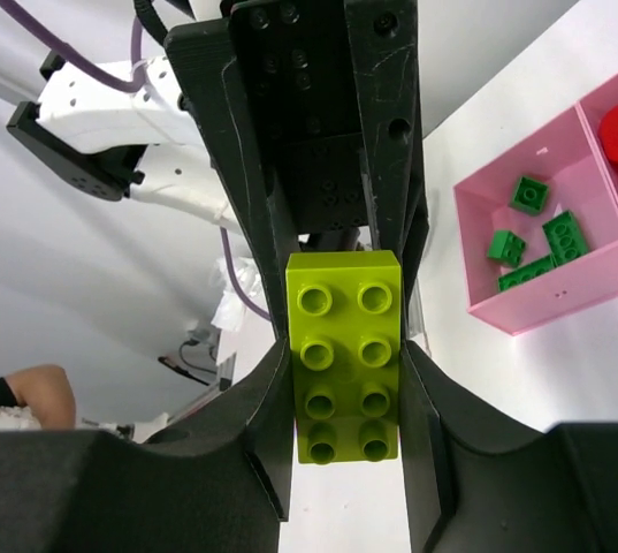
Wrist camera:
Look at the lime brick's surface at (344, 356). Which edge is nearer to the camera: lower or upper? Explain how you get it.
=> Normal (right, down, forward): (-0.04, 0.25, -0.97)
Result: Upper
